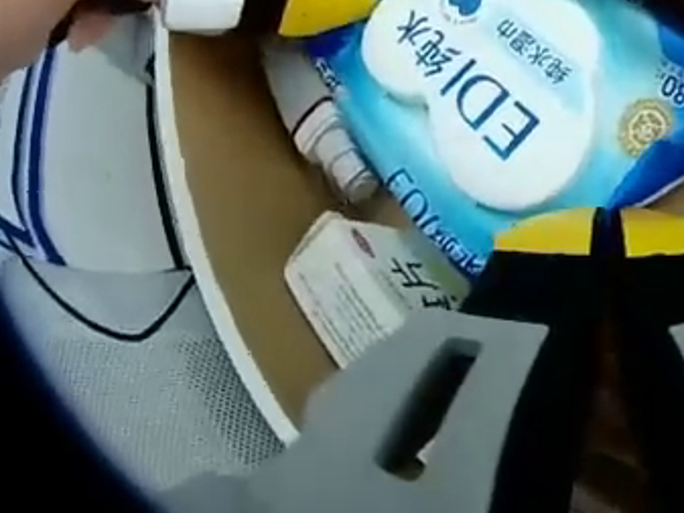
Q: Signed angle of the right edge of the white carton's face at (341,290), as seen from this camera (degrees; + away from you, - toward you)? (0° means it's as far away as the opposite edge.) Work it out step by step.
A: Normal (right, down, forward): (-0.65, -0.07, -0.76)
Result: -41
